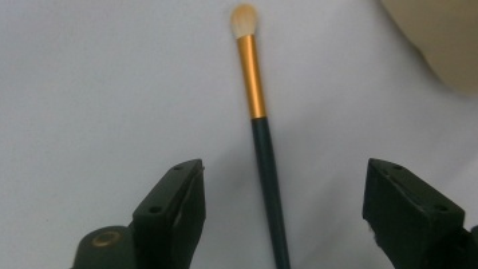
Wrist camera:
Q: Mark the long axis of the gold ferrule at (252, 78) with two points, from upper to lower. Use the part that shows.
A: (245, 35) and (258, 118)
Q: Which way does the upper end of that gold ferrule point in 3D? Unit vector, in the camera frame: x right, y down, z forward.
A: (-0.16, -0.99, 0.05)
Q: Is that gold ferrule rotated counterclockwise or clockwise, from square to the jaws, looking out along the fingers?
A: counterclockwise
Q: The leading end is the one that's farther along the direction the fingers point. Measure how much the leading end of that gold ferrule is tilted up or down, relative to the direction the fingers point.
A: up by 75°
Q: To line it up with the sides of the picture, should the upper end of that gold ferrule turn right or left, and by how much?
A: turn it right by 9°
